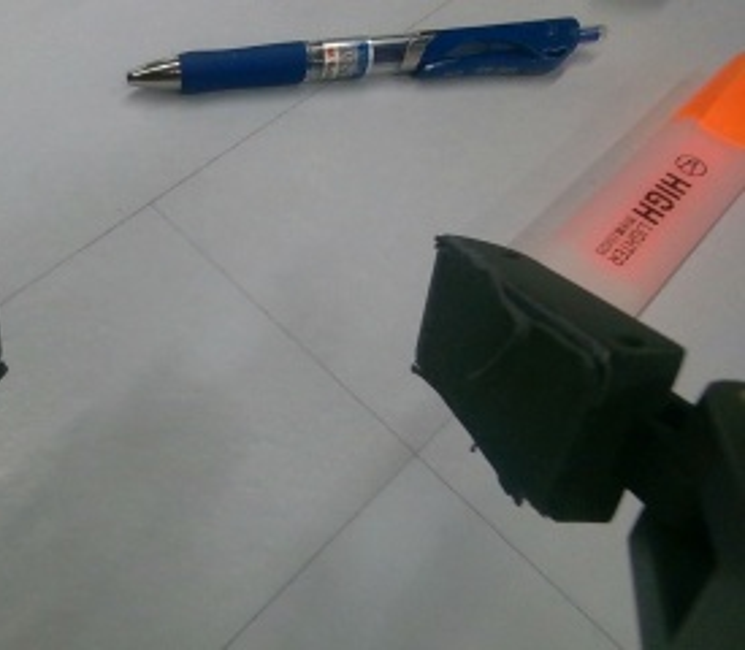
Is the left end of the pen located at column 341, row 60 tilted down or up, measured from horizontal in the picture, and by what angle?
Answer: 4° down
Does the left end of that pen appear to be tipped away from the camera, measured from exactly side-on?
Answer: No
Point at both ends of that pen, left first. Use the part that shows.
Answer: column 128, row 77 and column 600, row 40
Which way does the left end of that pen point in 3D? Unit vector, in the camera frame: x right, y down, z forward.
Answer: [-0.93, 0.10, -0.36]
